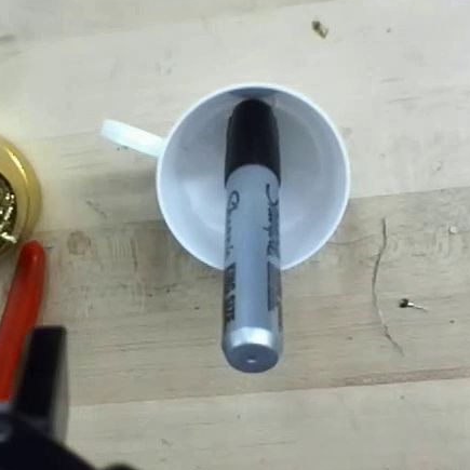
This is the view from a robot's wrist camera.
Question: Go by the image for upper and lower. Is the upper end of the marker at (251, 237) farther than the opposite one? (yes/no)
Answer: yes

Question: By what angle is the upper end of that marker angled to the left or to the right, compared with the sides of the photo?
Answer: 0°

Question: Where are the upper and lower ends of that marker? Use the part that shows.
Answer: (252, 99) and (250, 372)

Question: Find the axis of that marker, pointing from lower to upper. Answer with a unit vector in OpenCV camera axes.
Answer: [0.02, -0.71, 0.71]

